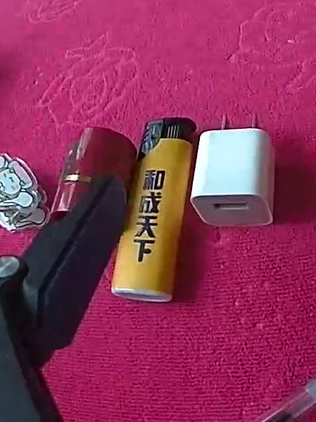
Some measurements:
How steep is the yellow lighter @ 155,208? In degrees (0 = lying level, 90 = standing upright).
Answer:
0 degrees.
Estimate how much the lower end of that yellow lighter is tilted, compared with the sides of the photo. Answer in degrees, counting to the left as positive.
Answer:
9
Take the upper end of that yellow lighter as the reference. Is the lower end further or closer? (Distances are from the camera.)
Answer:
Closer.
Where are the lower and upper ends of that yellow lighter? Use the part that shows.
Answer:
141,300 and 172,115
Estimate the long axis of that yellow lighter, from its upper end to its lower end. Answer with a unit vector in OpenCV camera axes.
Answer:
(-0.16, 0.90, -0.40)
